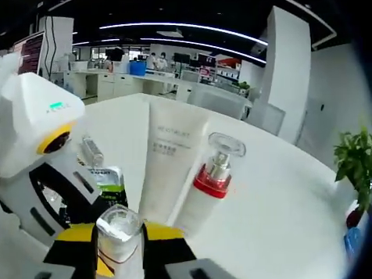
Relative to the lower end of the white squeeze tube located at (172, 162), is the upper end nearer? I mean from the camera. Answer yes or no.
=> yes
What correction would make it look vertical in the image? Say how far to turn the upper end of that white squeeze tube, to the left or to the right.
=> turn it 13 degrees left
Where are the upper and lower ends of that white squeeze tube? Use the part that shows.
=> (183, 101) and (155, 221)
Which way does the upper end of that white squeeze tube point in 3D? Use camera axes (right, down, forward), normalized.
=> [0.22, -0.92, -0.32]
